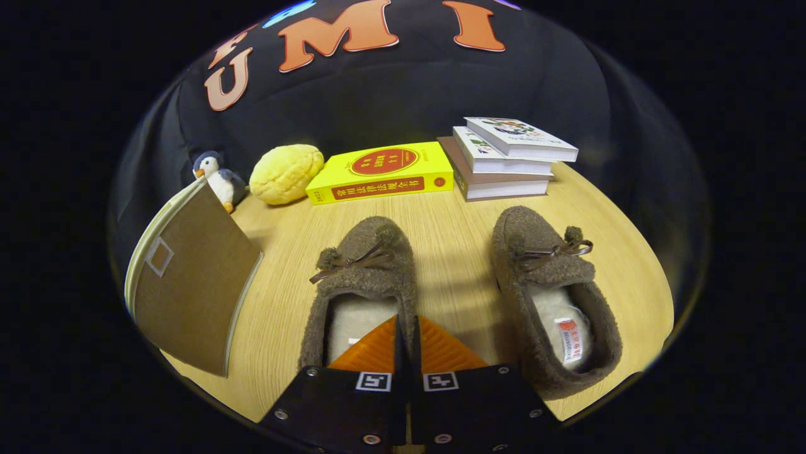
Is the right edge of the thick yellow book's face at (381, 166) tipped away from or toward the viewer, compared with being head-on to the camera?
toward

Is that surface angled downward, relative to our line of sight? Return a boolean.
false

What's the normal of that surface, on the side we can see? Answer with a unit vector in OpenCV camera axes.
(-0.13, -0.70, -0.70)

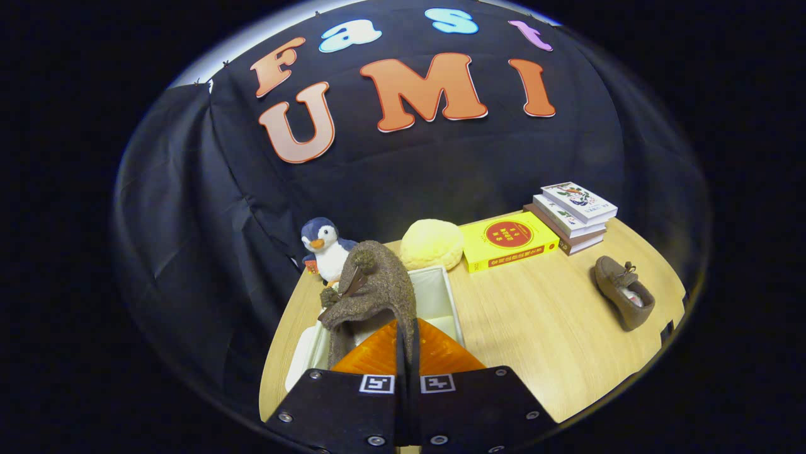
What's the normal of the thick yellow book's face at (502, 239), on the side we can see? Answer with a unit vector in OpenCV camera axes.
(-0.26, -0.83, -0.50)

